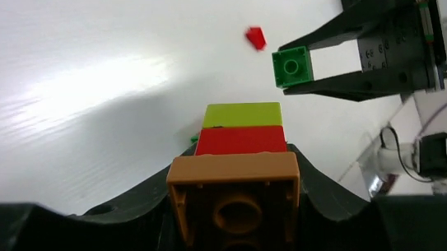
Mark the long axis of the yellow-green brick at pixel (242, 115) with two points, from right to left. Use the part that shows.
(281, 113) and (202, 116)

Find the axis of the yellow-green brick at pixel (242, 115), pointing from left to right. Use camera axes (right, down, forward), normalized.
[0.99, -0.03, -0.14]

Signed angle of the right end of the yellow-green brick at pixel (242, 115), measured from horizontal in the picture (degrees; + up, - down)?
2

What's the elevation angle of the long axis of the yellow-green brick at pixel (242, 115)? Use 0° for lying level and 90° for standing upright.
48°

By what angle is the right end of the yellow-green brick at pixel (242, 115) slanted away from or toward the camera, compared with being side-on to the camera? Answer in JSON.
{"direction": "toward", "degrees": 5}

